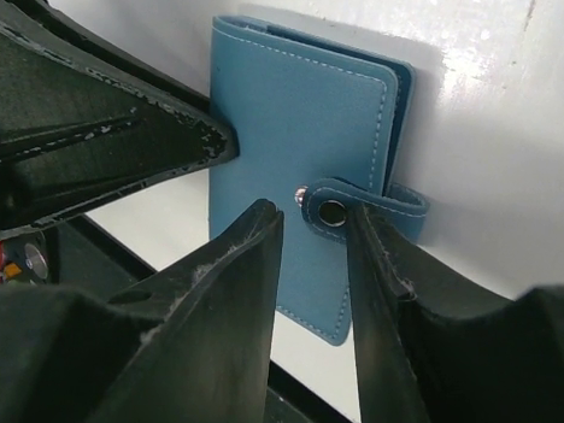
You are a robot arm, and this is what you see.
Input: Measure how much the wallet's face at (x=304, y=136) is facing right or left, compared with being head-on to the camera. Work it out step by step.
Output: Normal (right, down, forward): (-0.63, 0.42, -0.66)
Result: left by 39°
